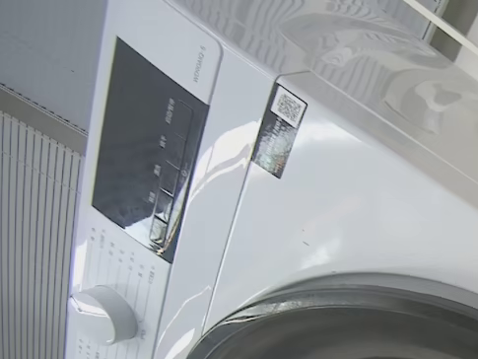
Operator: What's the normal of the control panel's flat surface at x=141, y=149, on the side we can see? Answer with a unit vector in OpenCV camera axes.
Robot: x=-0.64, y=0.19, z=-0.75
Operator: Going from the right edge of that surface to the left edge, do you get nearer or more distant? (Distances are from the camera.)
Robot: More distant
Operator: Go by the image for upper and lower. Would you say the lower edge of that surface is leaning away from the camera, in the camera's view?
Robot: Yes
